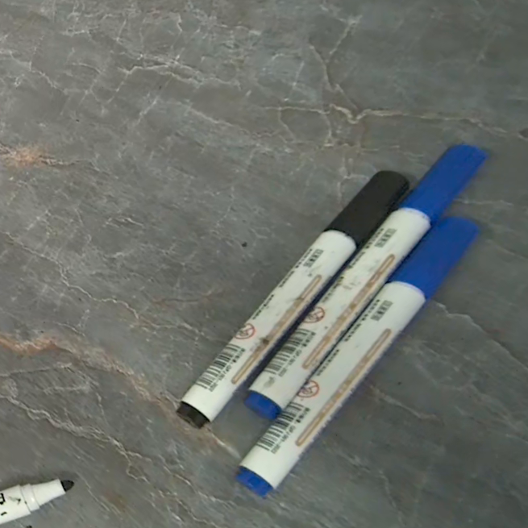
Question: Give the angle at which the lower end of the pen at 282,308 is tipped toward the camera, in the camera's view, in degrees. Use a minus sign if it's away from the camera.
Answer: 23

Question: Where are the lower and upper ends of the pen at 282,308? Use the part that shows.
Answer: 186,421 and 396,172

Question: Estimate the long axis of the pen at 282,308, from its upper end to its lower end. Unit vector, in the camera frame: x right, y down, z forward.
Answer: x=-0.52, y=0.75, z=-0.42

